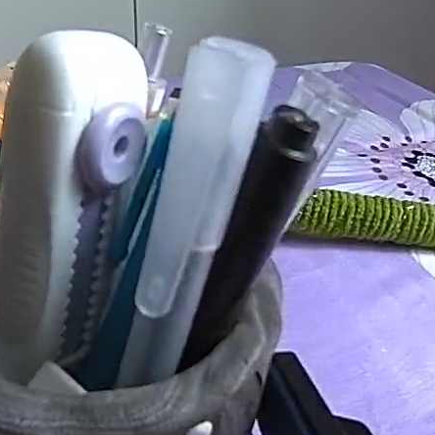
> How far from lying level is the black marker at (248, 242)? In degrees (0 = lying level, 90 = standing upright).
75°
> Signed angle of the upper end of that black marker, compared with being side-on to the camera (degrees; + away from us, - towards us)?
-32
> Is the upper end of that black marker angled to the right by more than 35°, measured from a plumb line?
no
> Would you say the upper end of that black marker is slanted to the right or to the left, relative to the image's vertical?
to the right
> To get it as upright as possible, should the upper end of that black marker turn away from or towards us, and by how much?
turn it towards us by 2°
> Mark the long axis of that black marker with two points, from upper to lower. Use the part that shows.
(301, 110) and (189, 371)
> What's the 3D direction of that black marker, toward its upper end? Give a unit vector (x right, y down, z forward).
x=0.32, y=-0.82, z=-0.48
